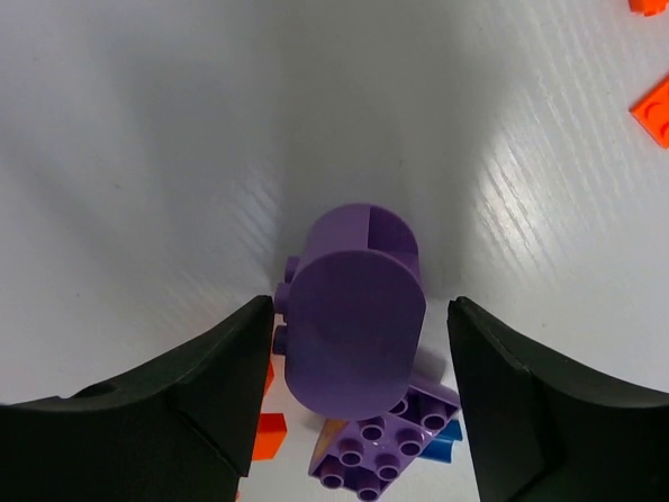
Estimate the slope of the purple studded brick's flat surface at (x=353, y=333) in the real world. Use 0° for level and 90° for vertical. 3°
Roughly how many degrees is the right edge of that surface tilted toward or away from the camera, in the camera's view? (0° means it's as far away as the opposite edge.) toward by 2°
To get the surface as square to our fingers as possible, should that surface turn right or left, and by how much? 0°
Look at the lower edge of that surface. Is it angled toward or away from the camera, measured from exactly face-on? away
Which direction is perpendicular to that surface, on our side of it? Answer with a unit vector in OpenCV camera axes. x=-0.06, y=0.44, z=-0.89
